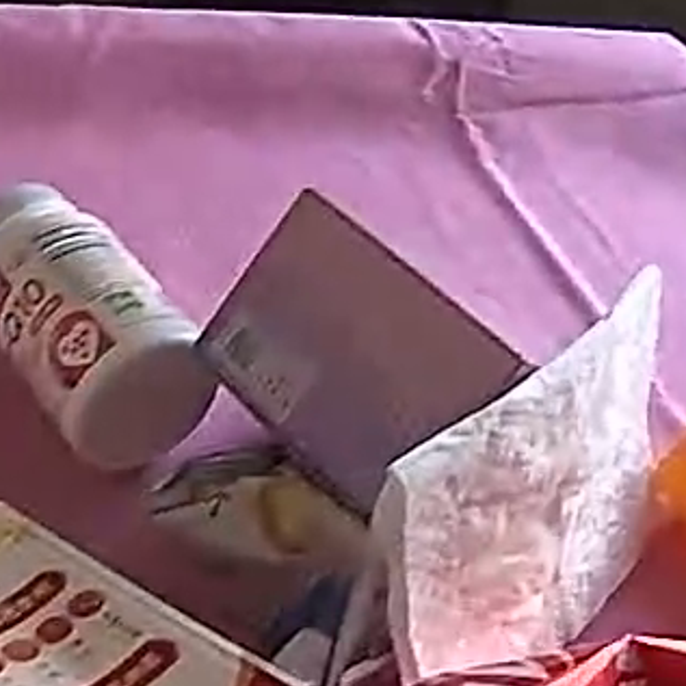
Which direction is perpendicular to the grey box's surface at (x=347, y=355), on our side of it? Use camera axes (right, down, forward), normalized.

x=-0.47, y=-0.18, z=-0.86

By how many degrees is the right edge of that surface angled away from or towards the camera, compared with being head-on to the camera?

Towards by 28 deg.

